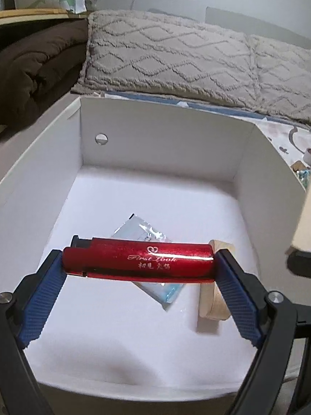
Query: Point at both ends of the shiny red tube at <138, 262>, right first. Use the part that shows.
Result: <215, 264> and <62, 253>
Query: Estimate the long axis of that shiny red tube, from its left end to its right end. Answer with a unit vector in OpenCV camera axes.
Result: x=0.99, y=0.08, z=0.09
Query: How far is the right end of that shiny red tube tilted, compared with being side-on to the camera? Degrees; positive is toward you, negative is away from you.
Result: -2
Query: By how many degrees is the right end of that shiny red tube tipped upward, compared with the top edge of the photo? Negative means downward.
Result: -4
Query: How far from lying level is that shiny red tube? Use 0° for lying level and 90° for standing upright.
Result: 2 degrees
